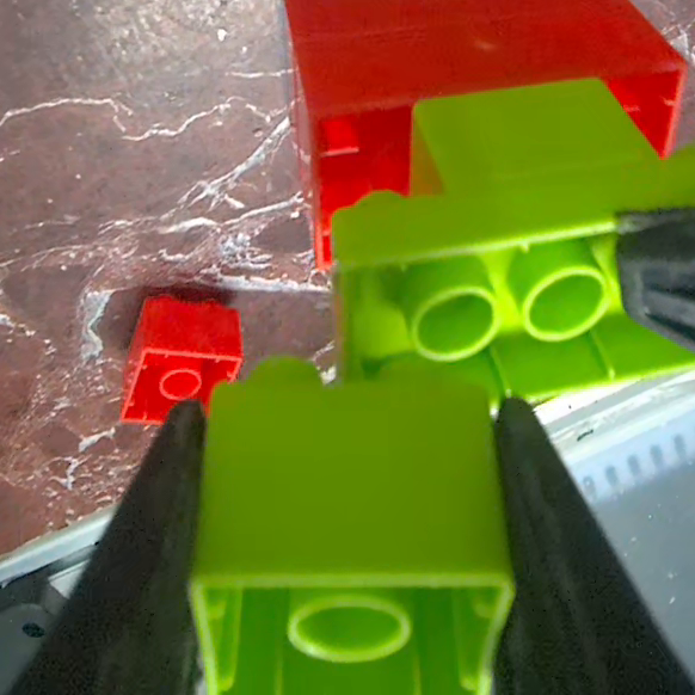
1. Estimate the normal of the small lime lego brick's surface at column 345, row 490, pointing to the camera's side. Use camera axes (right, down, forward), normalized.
(-0.01, -0.51, -0.86)
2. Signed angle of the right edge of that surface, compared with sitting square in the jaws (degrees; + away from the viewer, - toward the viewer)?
0
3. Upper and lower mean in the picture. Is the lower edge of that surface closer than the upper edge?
Yes
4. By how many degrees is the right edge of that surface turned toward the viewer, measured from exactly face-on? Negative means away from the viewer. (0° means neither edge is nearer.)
1
